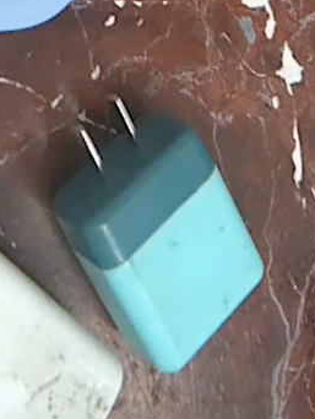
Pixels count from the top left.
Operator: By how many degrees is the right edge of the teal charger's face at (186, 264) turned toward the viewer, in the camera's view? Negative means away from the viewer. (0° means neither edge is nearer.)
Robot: -36
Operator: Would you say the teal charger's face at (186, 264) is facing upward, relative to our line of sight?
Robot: nope
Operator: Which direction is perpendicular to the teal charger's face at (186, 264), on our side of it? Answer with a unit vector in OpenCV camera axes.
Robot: x=0.54, y=0.24, z=-0.81
